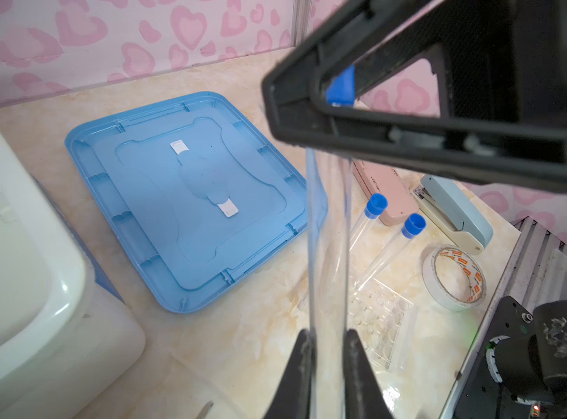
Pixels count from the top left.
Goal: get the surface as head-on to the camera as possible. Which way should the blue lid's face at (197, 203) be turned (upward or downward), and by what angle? turn it 36° downward
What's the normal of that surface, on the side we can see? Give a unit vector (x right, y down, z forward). (0.07, -0.55, -0.83)
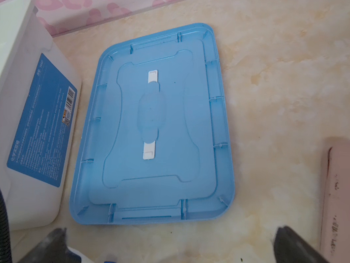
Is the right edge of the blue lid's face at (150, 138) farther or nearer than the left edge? nearer
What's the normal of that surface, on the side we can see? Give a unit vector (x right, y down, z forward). (-0.27, -0.43, -0.86)
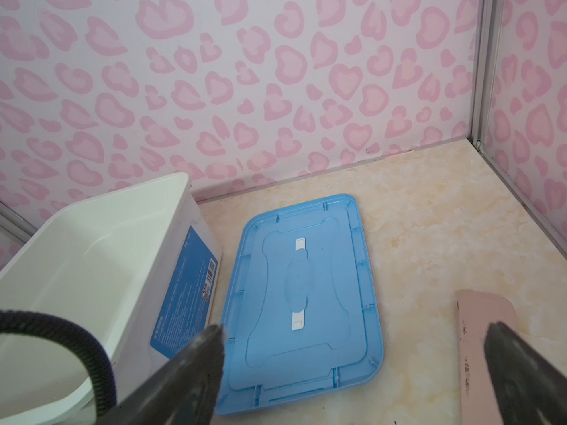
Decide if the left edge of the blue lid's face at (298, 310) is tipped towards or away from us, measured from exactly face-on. away from us
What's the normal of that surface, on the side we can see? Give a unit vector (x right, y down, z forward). (-0.36, -0.69, -0.63)
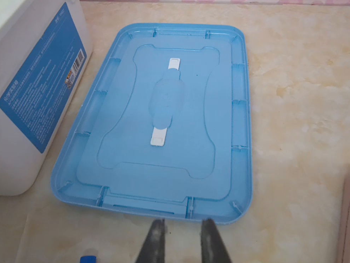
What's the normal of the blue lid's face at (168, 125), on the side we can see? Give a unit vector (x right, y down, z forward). (-0.09, -0.54, -0.84)
